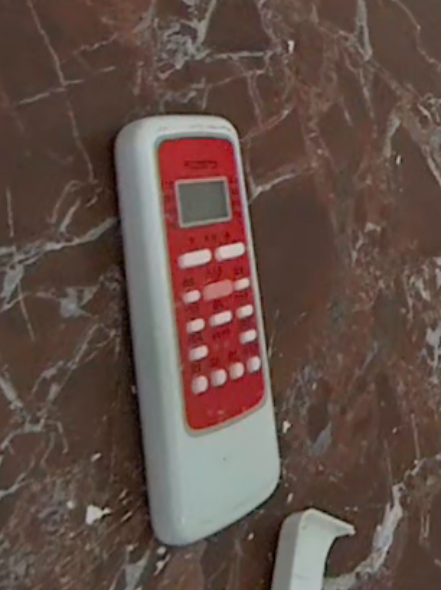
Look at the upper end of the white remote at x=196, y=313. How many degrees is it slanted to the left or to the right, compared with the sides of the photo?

Left by 7 degrees

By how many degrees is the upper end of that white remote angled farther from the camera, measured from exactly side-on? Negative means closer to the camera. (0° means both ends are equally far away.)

0

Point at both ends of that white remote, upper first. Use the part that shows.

x=173, y=113 and x=222, y=531

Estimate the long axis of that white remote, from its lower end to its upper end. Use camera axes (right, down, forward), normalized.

[-0.19, -0.98, 0.00]

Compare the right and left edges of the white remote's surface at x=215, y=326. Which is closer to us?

Left

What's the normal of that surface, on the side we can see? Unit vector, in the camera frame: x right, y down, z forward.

[0.77, -0.15, -0.62]

